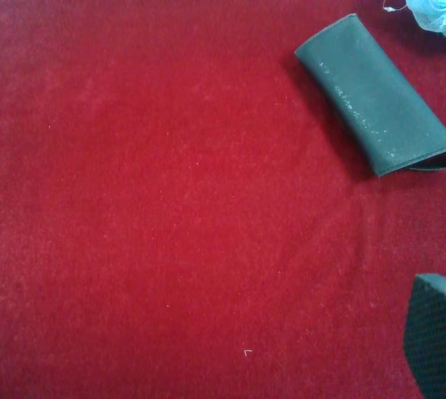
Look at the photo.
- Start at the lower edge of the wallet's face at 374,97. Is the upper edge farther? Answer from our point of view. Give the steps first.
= Normal (right, down, forward): x=-0.17, y=-0.47, z=-0.87
Result: yes
